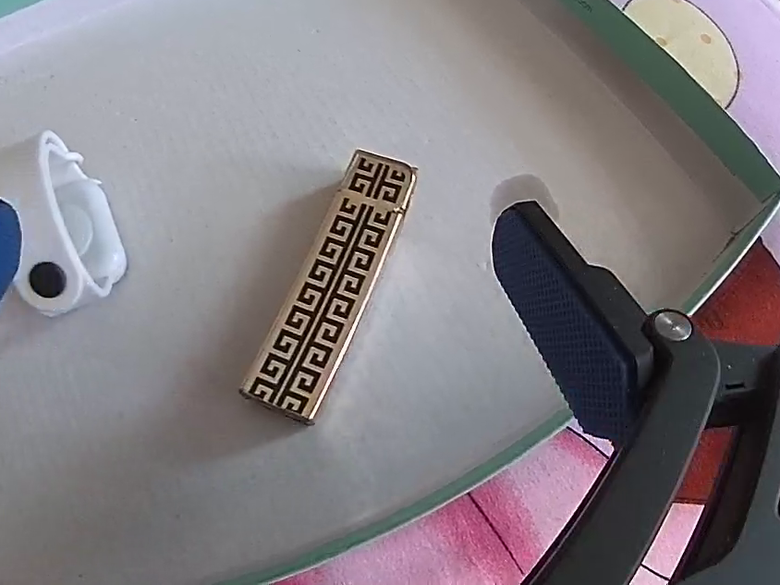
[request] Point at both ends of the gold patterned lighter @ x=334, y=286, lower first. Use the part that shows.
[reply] x=275, y=412 and x=387, y=155
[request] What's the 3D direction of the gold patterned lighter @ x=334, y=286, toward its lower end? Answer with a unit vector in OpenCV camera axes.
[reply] [-0.32, 0.90, -0.31]
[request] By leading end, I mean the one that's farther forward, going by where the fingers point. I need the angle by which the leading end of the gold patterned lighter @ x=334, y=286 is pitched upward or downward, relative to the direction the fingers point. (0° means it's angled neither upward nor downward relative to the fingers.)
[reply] Up by 35°.
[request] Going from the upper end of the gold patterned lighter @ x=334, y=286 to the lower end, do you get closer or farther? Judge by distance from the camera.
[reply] Closer.
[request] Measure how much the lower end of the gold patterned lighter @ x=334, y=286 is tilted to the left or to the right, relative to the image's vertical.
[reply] Left by 24°.
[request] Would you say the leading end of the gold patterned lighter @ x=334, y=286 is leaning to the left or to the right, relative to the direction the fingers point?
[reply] Right.
